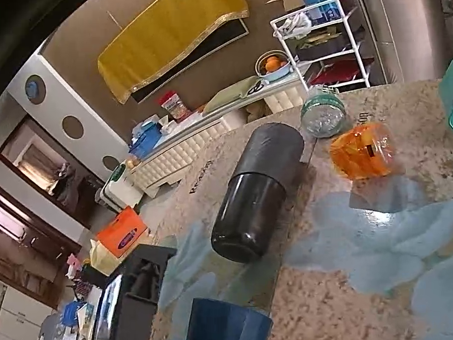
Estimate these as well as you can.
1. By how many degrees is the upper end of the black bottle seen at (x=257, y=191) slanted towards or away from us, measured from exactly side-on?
away by 31 deg
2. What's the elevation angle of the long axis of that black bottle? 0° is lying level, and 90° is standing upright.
7 deg
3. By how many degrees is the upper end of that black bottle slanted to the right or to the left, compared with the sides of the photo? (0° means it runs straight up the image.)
right by 21 deg
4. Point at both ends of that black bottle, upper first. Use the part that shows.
(x=286, y=124) and (x=234, y=261)
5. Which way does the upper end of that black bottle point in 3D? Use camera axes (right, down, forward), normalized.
(0.33, -0.79, 0.52)
